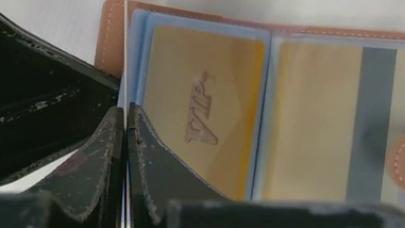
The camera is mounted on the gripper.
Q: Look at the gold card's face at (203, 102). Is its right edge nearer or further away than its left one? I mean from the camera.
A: further away
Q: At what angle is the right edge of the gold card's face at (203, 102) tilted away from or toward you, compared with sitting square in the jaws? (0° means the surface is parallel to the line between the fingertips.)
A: away by 9 degrees
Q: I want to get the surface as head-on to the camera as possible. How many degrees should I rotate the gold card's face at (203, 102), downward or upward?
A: turn it up by 1 degree
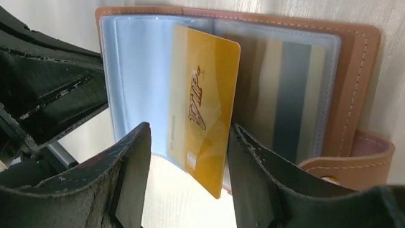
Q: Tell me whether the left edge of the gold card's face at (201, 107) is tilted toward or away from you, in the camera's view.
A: away
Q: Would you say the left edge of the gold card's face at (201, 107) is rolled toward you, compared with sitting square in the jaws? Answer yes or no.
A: no
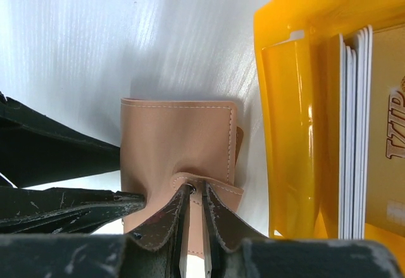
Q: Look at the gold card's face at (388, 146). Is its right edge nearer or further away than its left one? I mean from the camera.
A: nearer
